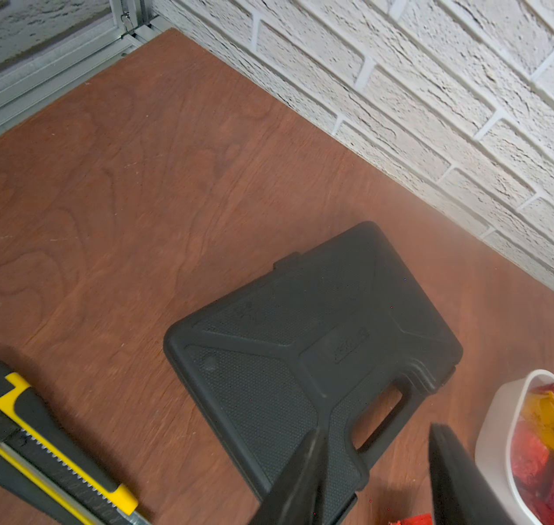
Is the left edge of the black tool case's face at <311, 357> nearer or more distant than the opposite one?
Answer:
nearer
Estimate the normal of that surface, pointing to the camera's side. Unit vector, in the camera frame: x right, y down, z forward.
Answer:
(0.16, -0.41, -0.90)
